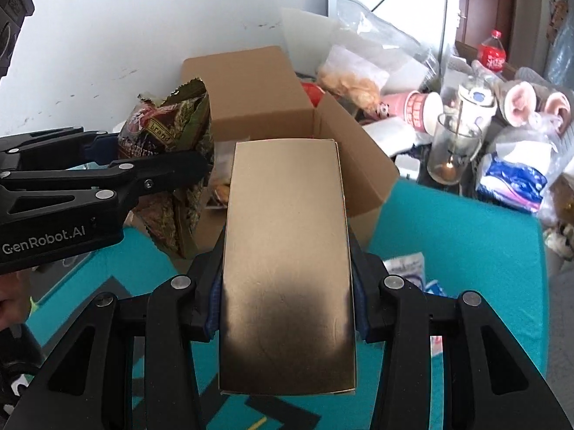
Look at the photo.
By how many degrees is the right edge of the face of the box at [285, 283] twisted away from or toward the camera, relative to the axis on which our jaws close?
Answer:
Toward by 1°.
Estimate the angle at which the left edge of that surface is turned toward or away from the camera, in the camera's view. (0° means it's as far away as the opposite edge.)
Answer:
Away by 2°.
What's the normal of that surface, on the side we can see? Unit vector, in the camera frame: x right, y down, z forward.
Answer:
[-0.02, -0.36, -0.93]
